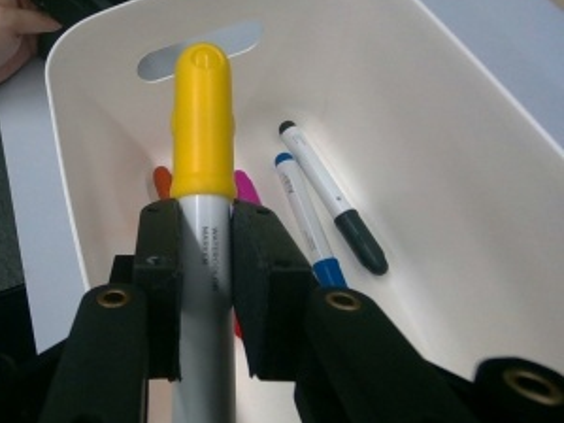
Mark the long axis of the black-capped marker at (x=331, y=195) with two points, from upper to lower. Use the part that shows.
(x=283, y=123) and (x=382, y=274)
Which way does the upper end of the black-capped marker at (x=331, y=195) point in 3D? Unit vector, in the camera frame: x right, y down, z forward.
x=-0.46, y=-0.82, z=0.34
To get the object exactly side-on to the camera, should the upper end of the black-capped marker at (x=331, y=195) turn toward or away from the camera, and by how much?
turn it 19 degrees toward the camera
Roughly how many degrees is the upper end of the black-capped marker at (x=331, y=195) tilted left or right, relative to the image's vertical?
33 degrees left
